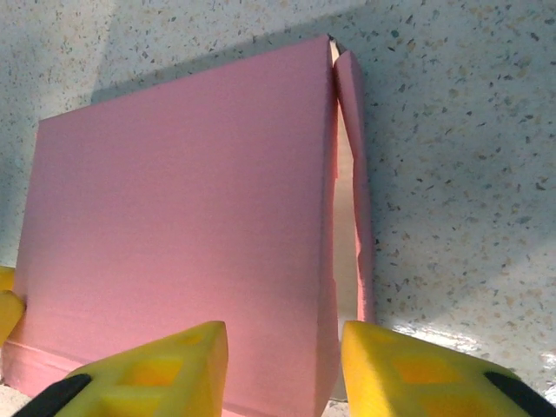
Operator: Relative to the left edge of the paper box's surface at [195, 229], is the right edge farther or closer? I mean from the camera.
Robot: Closer
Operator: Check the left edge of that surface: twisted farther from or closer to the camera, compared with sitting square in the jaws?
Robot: Farther
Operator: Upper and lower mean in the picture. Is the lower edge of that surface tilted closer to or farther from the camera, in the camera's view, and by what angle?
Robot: 9° closer
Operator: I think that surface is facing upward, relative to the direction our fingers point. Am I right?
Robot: Yes
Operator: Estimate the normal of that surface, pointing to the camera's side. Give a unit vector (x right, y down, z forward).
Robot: [-0.46, -0.16, -0.87]
